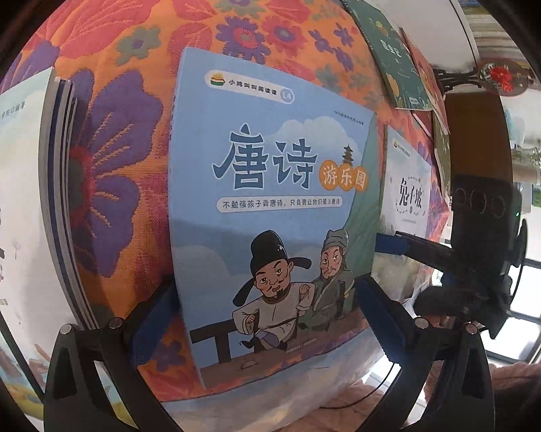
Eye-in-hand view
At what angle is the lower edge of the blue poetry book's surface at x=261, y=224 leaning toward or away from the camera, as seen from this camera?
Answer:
Away from the camera by 10°.
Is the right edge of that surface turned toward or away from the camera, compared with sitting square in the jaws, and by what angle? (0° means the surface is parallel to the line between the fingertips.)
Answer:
Away from the camera by 30°.
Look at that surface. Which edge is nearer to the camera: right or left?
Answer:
The left edge.
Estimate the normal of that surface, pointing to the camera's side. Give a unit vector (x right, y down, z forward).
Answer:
(0.52, 0.12, -0.84)
